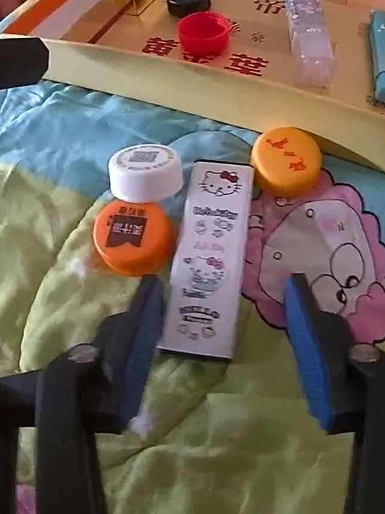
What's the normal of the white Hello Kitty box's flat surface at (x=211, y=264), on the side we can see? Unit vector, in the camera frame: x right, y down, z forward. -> (-0.11, -0.37, -0.92)
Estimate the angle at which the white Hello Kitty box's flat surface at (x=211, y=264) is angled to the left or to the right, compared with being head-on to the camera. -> 4° left
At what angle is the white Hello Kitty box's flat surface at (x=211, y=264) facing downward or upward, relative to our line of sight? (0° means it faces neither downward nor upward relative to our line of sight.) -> 21° up
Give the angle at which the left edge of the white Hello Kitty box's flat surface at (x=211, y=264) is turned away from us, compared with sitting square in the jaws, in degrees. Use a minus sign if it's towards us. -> 2
